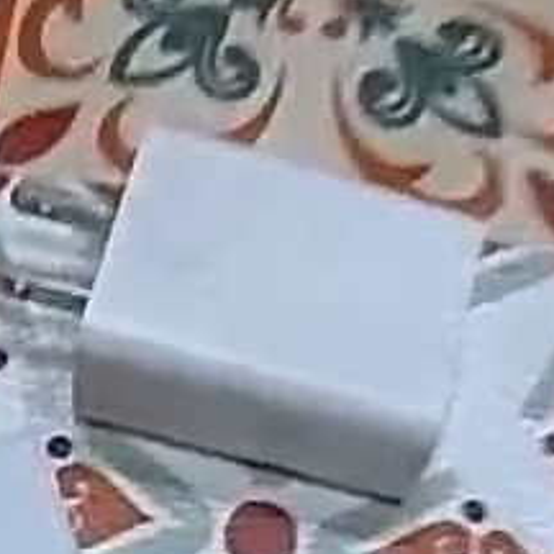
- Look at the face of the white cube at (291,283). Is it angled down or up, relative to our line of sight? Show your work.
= Normal (right, down, forward): x=0.15, y=-0.47, z=-0.87
Result: Up.
